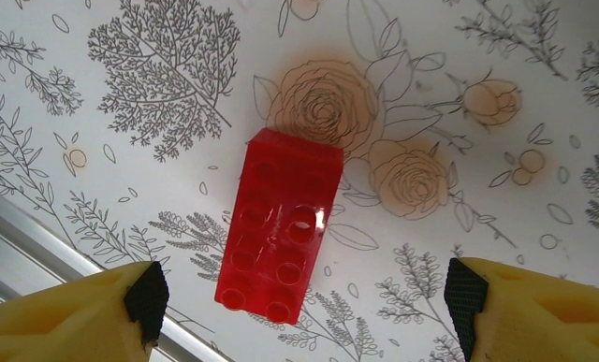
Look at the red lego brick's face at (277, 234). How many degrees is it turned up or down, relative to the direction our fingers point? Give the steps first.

Normal (right, down, forward): x=-0.12, y=0.34, z=-0.93
Fingers: x=0.00, y=-0.53, z=0.85
Result: 12° up

